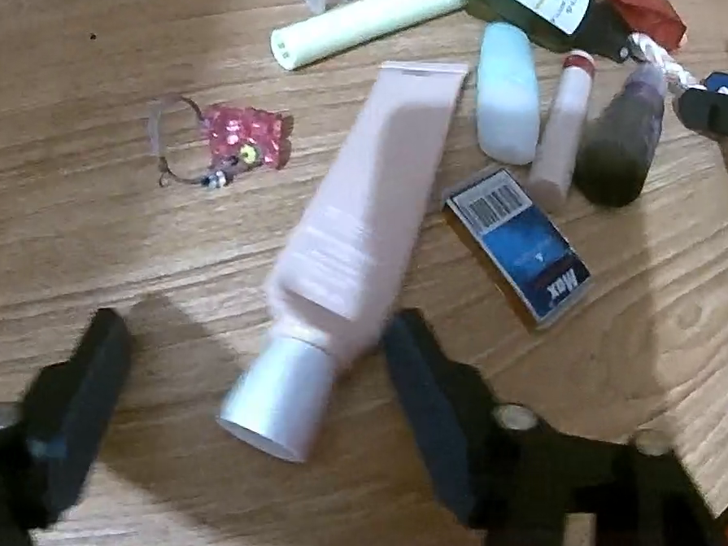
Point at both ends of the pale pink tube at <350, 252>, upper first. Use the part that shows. <431, 50> and <256, 448>
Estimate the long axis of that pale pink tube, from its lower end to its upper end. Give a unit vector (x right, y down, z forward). x=0.33, y=-0.80, z=0.50
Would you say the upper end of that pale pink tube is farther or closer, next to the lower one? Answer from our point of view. farther
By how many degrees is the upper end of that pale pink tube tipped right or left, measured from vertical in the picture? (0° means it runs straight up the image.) right by 24°
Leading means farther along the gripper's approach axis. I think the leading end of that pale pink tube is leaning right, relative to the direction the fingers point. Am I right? yes
